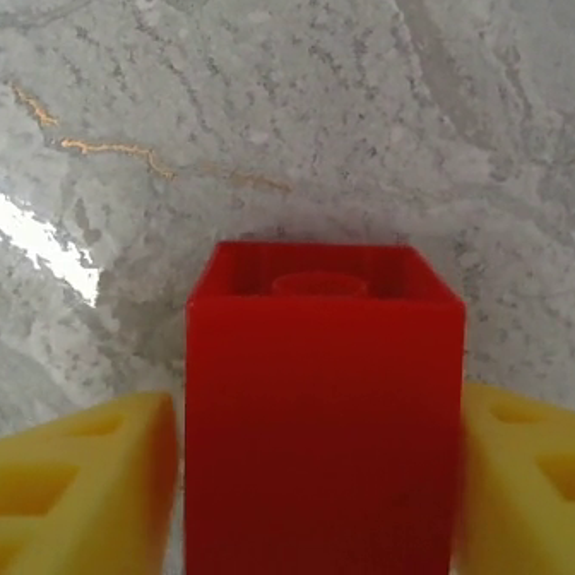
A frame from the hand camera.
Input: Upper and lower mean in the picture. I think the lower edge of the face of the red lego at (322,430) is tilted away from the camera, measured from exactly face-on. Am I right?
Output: Yes.
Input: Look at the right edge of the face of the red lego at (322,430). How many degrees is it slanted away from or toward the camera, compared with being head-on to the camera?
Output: 5 degrees away from the camera.
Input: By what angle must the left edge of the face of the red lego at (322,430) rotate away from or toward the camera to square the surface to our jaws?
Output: Turn it 3 degrees away from the camera.
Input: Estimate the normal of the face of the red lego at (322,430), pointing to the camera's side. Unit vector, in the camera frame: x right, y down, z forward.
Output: [0.03, 0.25, -0.97]
